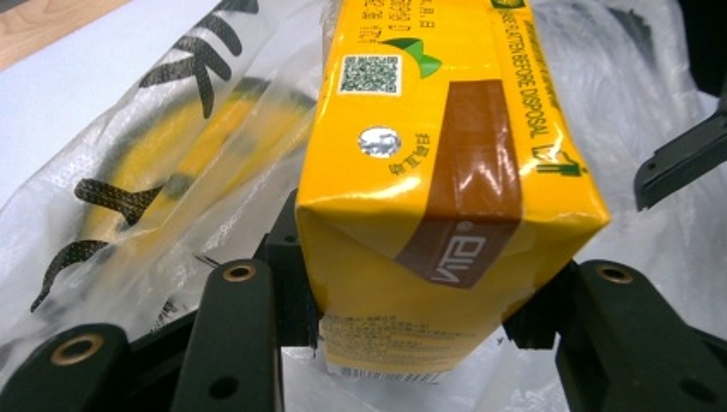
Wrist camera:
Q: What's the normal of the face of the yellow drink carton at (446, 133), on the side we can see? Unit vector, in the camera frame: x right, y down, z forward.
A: x=0.01, y=-0.51, z=-0.86
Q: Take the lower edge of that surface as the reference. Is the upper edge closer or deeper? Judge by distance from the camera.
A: deeper
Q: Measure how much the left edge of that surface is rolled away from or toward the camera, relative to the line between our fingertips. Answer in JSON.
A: {"direction": "toward", "degrees": 1}
